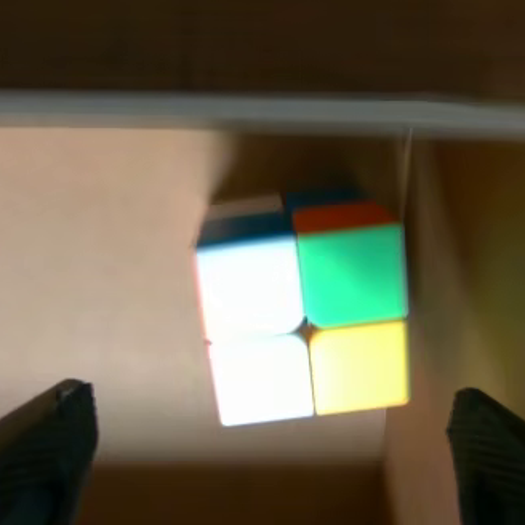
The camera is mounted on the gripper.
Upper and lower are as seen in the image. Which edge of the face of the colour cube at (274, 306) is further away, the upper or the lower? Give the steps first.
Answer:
Normal (right, down, forward): [0.00, 0.32, -0.95]
Result: lower
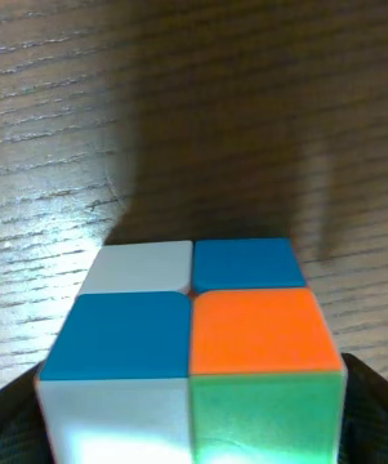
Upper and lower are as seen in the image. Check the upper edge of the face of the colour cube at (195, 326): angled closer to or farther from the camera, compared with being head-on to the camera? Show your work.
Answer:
Normal (right, down, forward): [-0.04, -0.91, -0.41]
Result: farther
